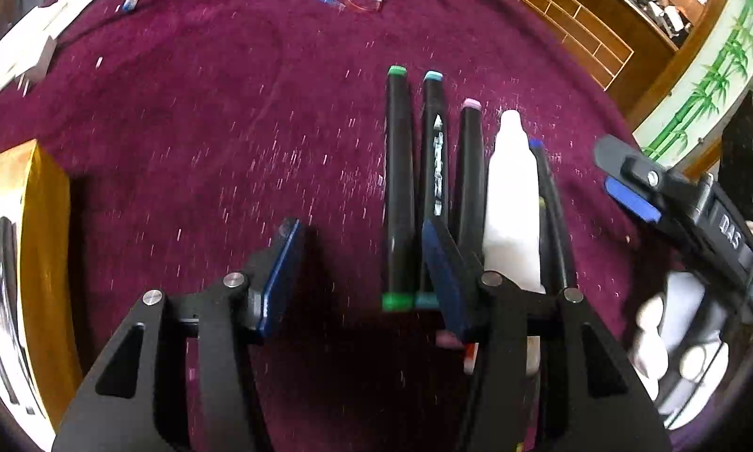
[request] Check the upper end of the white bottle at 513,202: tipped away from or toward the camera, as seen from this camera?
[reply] away from the camera
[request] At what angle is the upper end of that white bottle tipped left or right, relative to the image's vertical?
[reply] 0 degrees
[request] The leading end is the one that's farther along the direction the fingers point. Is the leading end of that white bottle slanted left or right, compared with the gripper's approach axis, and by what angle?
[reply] right by 20 degrees
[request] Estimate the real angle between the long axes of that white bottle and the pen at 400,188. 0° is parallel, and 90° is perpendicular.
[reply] 13 degrees
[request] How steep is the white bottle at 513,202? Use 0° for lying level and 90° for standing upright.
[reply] 1 degree
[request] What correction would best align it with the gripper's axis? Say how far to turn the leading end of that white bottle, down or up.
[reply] turn it down by 38 degrees
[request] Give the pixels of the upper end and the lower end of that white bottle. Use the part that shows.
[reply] 508,110 and 507,294
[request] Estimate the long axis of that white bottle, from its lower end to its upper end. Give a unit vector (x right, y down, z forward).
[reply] (0.25, -0.89, 0.37)
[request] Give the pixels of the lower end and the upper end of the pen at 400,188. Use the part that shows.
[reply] 399,311 and 396,65
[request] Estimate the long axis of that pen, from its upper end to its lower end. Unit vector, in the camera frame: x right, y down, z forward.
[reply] (-0.03, 0.94, -0.33)
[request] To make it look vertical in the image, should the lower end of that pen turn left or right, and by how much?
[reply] turn it left by 1 degree
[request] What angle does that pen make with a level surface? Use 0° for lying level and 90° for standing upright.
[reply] 0 degrees
